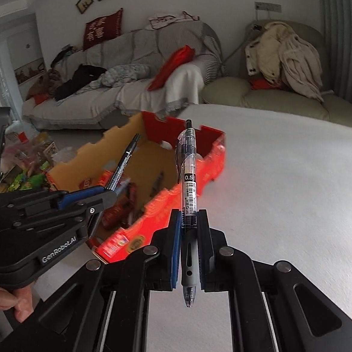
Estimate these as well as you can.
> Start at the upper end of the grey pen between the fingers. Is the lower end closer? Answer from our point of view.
Yes.
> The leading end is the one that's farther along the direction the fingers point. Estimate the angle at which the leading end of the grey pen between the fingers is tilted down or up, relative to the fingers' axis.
45° up.
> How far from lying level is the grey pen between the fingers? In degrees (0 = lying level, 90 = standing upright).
19°.
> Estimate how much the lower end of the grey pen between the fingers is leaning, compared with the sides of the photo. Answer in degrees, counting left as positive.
-1
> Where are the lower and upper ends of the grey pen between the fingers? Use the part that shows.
<191, 307> and <186, 120>
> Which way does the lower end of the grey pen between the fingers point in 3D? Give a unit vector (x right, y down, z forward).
(-0.01, 0.89, -0.46)
